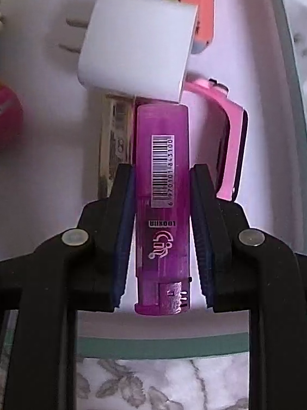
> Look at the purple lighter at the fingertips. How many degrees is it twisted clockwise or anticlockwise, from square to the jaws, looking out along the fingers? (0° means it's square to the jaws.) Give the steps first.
Ends: upper <161, 102>; lower <163, 315>
Axis, lower to upper (right, down, forward): (-0.01, -1.00, -0.04)
Fingers: (0.01, -0.58, 0.82)
Result: anticlockwise by 1 deg
